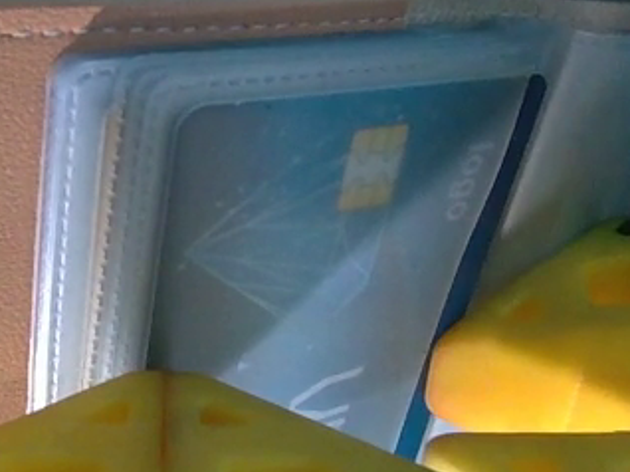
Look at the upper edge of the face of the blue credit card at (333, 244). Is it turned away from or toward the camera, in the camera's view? toward the camera
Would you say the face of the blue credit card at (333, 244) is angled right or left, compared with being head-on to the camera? right
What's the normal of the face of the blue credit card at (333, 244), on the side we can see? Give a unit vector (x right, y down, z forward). x=0.57, y=0.49, z=-0.66
